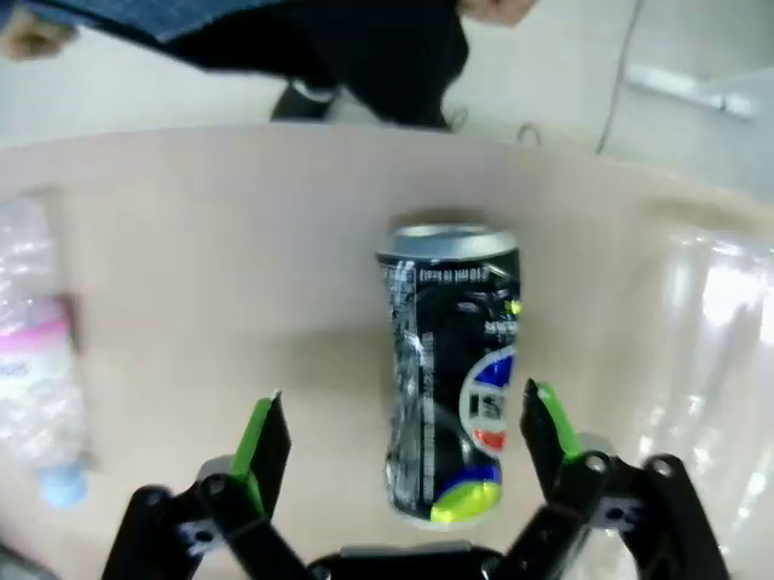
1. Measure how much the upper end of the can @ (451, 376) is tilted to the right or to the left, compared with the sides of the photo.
2° to the right.
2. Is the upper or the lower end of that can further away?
The lower end.
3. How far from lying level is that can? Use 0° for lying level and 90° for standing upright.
1°.
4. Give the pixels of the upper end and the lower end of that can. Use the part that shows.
(454, 224) and (442, 528)
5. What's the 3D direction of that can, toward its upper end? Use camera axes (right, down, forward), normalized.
x=-0.01, y=-0.98, z=-0.20
